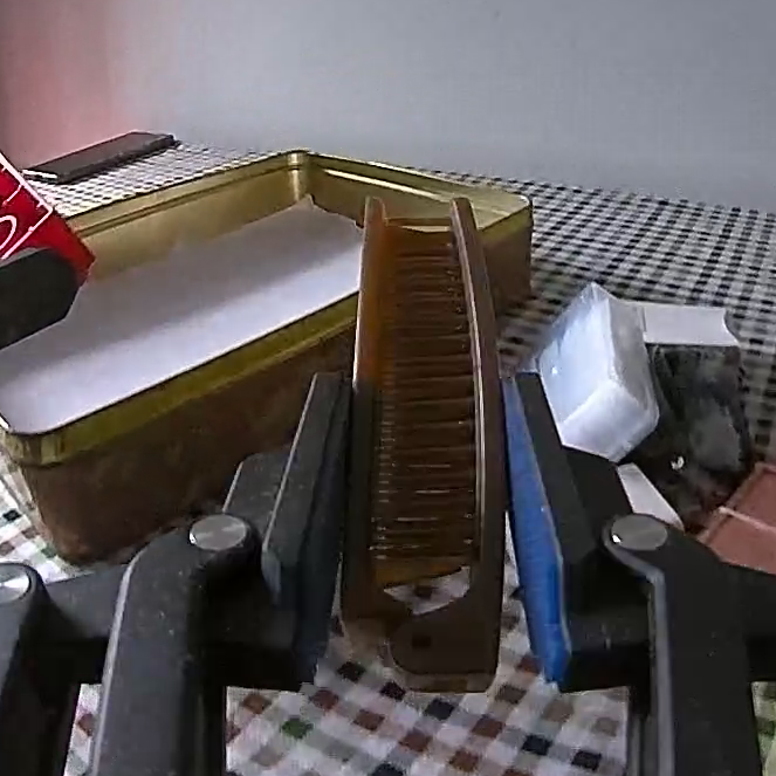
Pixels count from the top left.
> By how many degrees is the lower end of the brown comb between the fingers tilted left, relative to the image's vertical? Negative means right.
-1
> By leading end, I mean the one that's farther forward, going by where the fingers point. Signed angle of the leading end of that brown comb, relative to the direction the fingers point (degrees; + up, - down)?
31
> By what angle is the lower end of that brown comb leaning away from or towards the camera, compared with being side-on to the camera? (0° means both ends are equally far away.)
29° towards the camera
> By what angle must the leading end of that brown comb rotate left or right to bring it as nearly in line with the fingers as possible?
Turn it 1° right
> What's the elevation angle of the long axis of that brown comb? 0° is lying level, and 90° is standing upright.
27°
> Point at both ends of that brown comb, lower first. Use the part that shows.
[430, 691] and [423, 198]
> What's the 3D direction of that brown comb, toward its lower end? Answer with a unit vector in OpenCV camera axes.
(-0.02, 0.87, -0.50)
